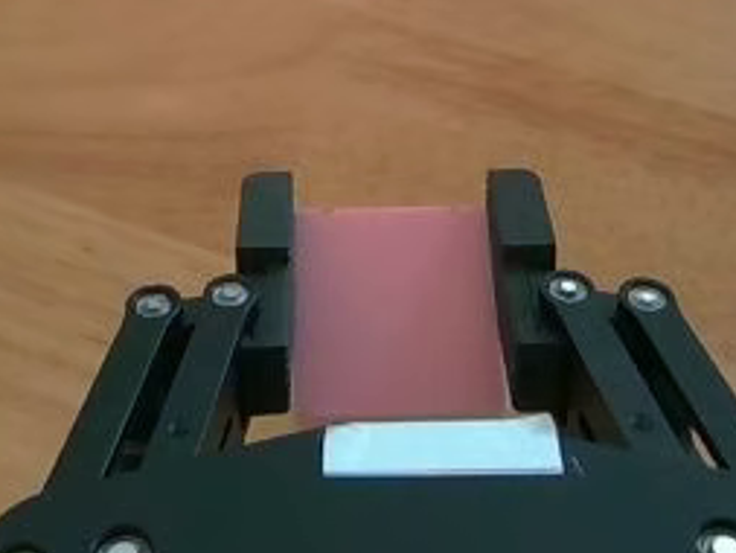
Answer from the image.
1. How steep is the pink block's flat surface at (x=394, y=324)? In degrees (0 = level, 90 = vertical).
9°
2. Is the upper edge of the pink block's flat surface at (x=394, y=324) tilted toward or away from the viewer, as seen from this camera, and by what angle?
28° away
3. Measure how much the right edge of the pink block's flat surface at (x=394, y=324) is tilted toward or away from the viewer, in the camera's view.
2° toward
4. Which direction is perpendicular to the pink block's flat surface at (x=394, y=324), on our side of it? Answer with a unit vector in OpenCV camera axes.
(-0.06, -0.49, -0.87)
